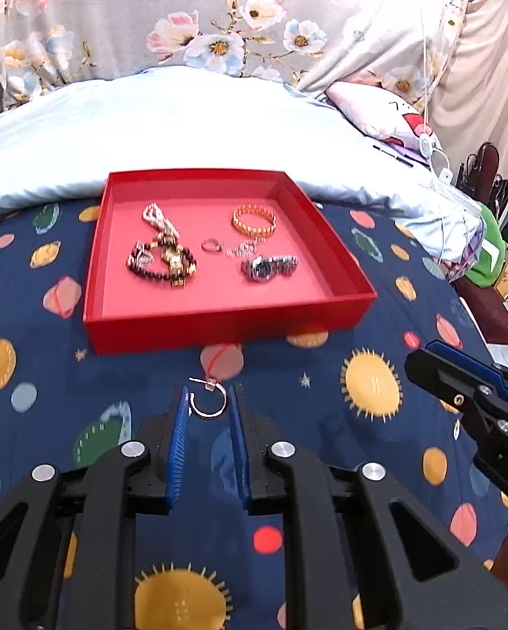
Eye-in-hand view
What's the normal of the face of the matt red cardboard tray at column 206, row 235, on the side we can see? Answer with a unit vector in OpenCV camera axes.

x=0.21, y=-0.60, z=-0.77

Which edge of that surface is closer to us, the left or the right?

Left.

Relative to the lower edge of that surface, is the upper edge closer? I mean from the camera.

No.

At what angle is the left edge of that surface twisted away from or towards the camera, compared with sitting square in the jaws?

4° towards.

